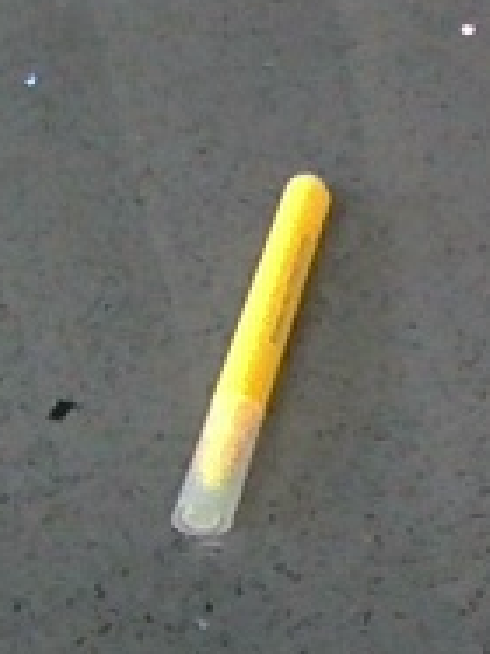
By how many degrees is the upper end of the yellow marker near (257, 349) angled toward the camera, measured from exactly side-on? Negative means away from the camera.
-39

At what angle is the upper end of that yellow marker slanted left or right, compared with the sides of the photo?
right by 18 degrees

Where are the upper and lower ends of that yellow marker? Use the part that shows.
(313, 176) and (197, 535)

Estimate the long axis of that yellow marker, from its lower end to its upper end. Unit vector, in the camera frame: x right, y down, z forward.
(0.22, -0.74, 0.63)

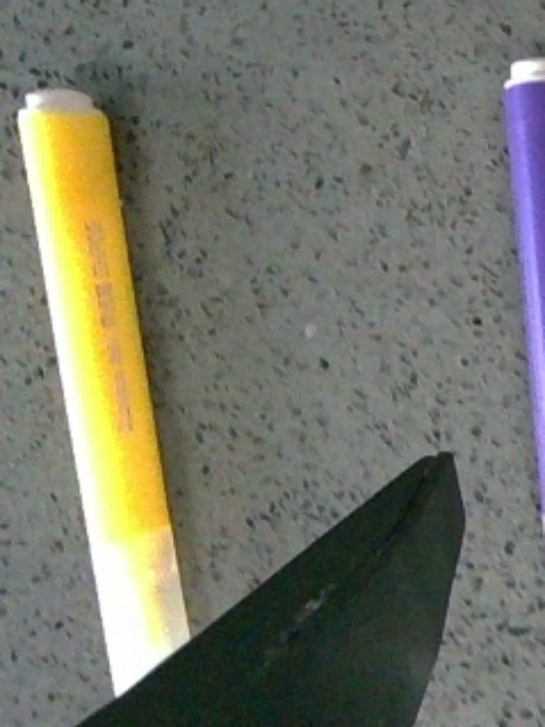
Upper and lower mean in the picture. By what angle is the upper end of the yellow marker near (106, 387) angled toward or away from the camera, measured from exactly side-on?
toward the camera by 3 degrees

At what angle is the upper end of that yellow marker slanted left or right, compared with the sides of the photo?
left by 8 degrees

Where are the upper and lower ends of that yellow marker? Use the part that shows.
(62, 90) and (150, 684)

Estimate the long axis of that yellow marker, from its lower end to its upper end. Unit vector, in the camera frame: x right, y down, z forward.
(-0.14, -0.99, -0.05)

